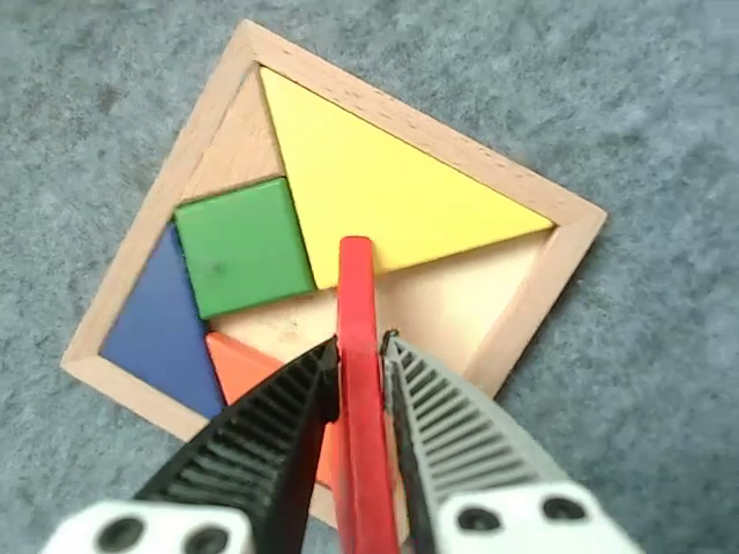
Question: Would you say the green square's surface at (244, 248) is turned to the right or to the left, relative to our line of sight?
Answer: left

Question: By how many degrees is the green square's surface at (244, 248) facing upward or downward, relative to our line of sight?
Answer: down by 1°

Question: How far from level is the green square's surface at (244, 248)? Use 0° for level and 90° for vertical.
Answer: 1°

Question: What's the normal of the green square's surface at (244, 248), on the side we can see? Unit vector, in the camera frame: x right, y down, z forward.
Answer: (-0.13, 0.07, -0.99)

